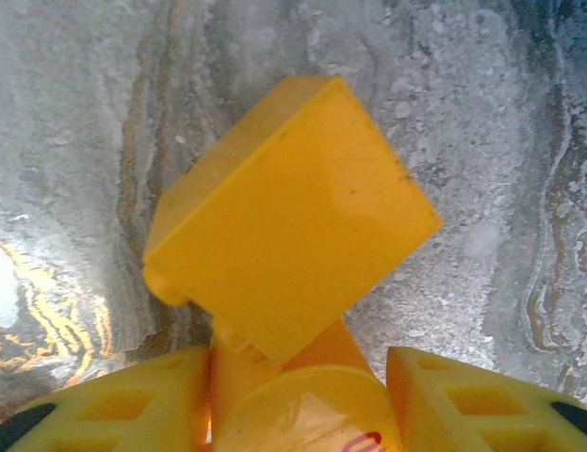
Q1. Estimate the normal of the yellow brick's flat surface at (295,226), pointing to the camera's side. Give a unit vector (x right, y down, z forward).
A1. (0.21, 0.33, -0.92)

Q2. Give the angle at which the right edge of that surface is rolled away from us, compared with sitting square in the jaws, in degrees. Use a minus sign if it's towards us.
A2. 13

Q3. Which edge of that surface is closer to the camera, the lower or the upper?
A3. Upper

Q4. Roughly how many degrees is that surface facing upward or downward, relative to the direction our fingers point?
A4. 5° up

